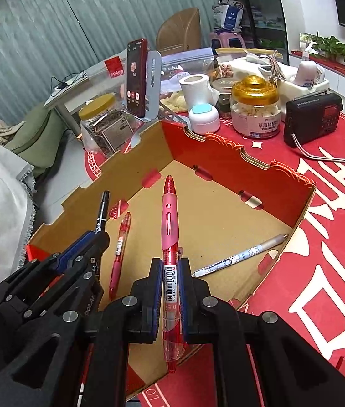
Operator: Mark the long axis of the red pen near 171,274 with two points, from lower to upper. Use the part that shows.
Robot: 173,372 and 168,175
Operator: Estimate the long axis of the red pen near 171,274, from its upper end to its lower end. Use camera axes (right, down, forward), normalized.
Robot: (0.03, 0.91, -0.42)
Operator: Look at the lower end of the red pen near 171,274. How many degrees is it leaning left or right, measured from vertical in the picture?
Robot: Right by 1°
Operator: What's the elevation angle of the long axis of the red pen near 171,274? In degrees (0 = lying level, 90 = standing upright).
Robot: 11°
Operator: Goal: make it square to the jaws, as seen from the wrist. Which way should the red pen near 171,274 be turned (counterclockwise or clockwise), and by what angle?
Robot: Turn it clockwise by 2°
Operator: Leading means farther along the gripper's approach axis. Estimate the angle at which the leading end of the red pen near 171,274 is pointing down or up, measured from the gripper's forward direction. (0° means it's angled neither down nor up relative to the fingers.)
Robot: Up by 54°
